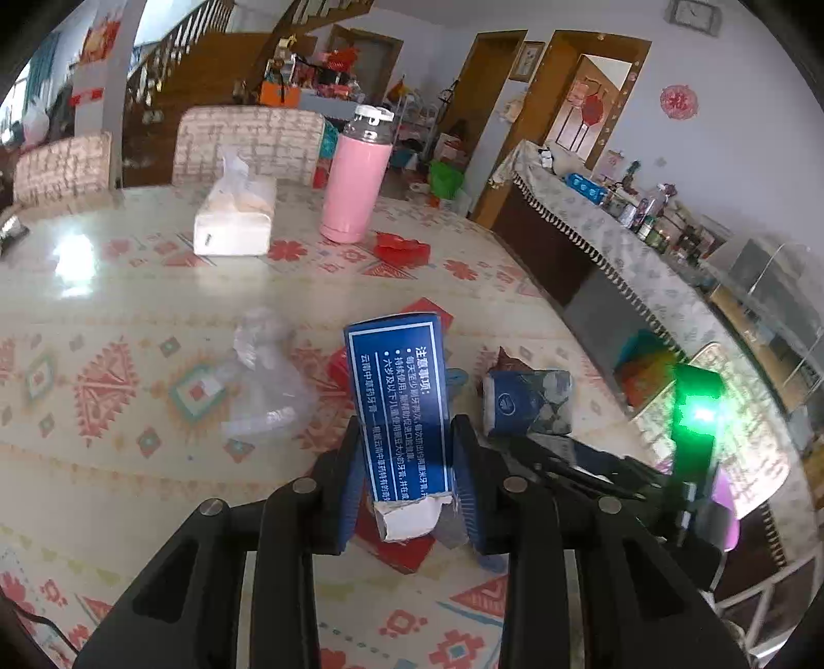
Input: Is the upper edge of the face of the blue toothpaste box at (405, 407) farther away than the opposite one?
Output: no
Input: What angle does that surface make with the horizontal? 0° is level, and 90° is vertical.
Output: 53°
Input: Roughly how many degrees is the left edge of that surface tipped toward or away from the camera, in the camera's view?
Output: toward by 3°
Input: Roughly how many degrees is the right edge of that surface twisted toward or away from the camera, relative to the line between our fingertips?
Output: away by 3°
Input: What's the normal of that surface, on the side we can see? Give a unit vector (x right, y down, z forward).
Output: (0.06, 0.09, -0.99)
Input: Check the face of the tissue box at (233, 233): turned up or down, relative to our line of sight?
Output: down
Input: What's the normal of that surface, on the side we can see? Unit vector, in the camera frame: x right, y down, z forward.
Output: (0.31, 0.70, -0.65)
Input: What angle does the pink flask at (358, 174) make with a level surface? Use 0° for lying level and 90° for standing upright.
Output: 87°
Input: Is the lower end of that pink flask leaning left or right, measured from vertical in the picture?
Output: left
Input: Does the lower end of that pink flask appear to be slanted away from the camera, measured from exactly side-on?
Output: yes
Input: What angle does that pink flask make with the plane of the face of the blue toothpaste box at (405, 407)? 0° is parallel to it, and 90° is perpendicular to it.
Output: 34°
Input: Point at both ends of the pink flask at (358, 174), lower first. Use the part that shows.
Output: (342, 244) and (377, 106)
